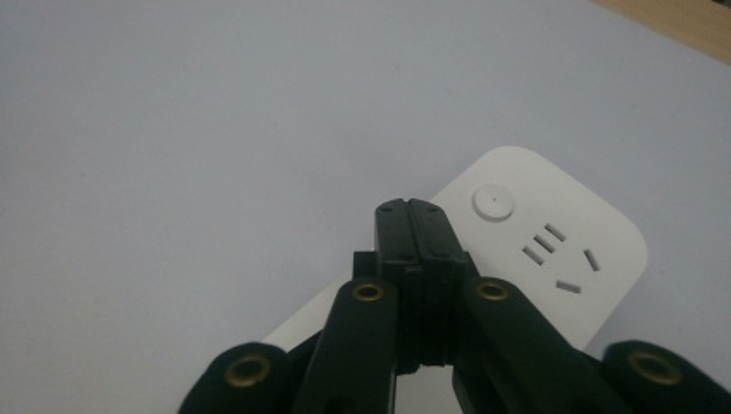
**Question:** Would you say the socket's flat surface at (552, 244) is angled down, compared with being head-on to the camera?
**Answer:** no

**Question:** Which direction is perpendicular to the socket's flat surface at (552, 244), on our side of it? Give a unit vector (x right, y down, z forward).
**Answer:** (-0.02, -0.49, -0.87)

